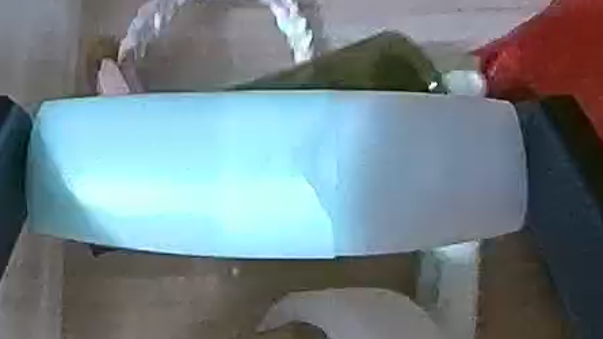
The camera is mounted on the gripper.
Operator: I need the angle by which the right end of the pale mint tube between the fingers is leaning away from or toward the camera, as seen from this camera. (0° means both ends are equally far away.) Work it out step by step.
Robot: Ends: right x=525, y=170; left x=26, y=167
Axis, left to right (right, down, forward): x=1.00, y=0.00, z=0.10
Result: away by 4 degrees
